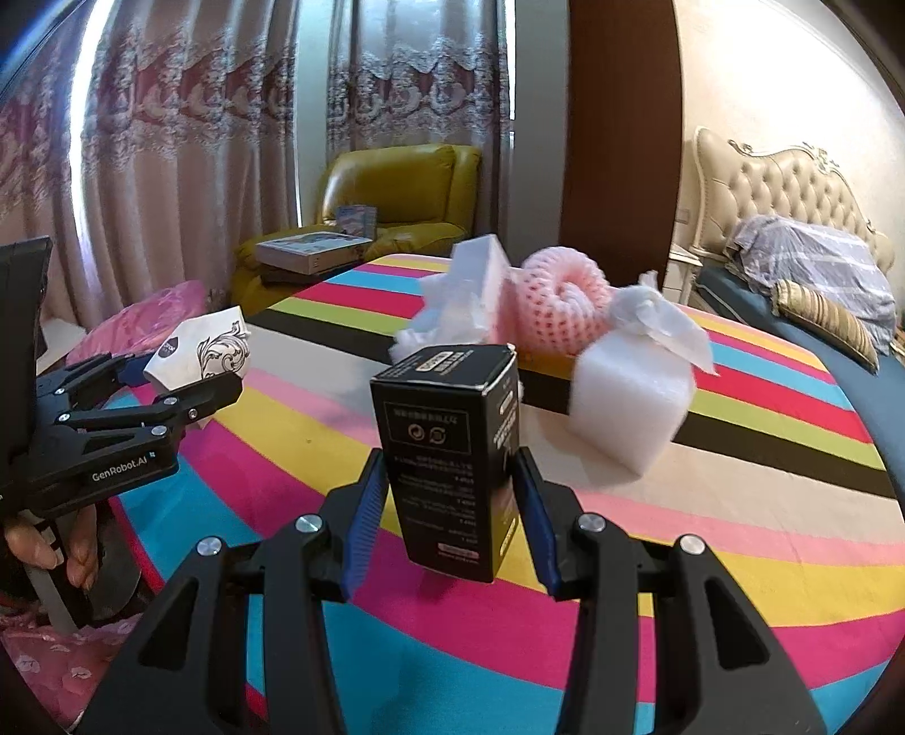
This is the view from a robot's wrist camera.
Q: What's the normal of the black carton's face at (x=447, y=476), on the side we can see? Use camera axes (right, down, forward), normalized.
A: x=-0.39, y=0.31, z=-0.87
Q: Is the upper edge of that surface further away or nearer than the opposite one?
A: nearer
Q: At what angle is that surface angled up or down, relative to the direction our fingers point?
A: 5 degrees down
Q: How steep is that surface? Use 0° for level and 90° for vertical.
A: 79 degrees
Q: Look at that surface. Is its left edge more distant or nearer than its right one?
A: more distant
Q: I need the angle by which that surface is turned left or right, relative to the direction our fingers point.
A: 23 degrees left
